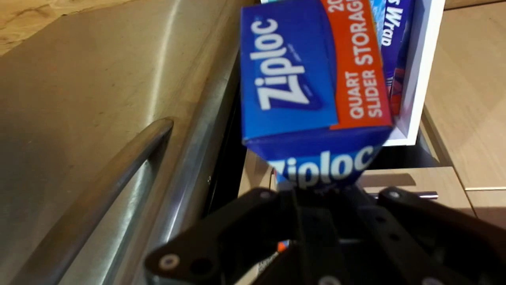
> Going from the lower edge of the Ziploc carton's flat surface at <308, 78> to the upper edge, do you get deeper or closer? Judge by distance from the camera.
Deeper
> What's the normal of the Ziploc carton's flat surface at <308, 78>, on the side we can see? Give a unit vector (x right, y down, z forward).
(-0.08, -0.32, -0.94)
